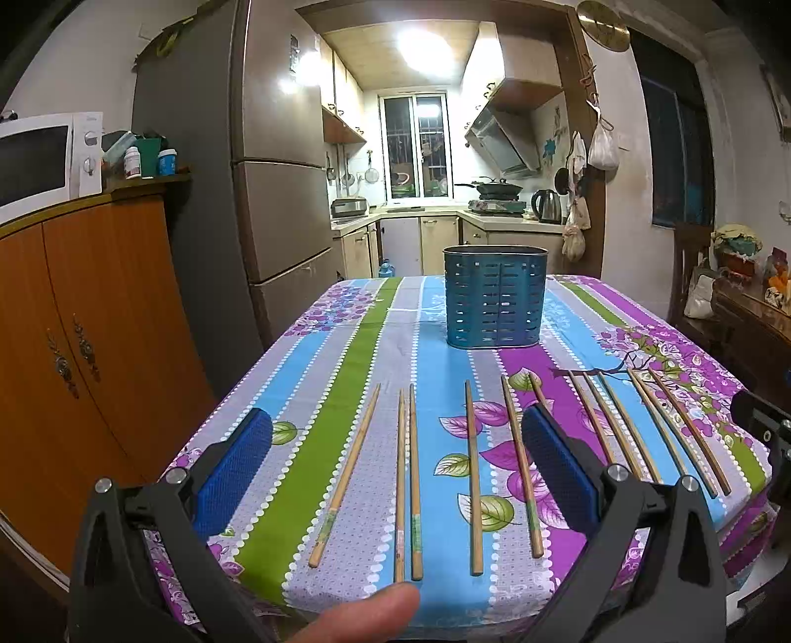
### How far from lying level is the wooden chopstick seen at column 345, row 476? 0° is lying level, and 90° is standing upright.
0°.

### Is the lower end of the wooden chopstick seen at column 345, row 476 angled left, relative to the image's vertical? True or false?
True.

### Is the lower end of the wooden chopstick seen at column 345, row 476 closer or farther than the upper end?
Closer.

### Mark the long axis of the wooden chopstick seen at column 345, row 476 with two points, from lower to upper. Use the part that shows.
column 311, row 567 and column 379, row 383

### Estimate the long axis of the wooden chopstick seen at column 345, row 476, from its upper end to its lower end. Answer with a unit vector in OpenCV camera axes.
x=-0.17, y=0.40, z=-0.90

